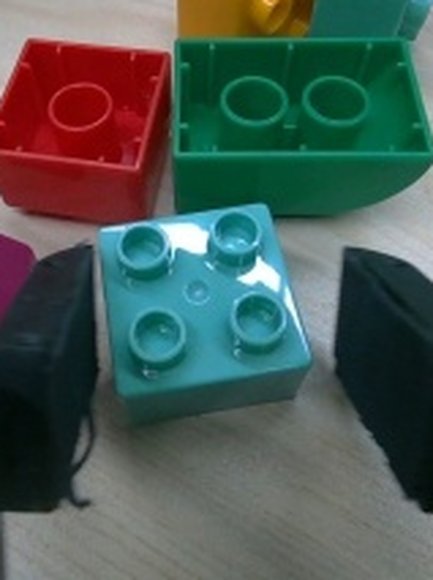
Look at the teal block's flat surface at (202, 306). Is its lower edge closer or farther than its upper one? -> Closer
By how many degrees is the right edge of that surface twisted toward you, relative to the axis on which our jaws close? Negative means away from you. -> 2
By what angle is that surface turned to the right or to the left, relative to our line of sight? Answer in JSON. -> {"direction": "right", "degrees": 1}
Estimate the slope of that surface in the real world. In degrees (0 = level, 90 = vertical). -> 3°
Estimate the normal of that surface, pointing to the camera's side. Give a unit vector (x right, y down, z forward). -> x=0.04, y=-0.39, z=-0.92
